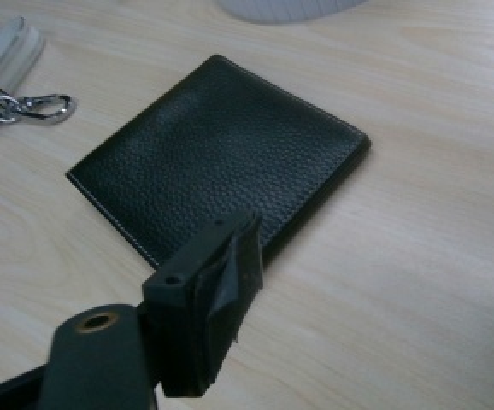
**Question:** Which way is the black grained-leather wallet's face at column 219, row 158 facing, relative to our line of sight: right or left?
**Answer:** Left.

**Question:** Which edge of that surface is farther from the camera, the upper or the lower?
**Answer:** Upper.

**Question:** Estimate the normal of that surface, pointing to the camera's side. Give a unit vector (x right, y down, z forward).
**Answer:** (-0.42, -0.46, -0.78)

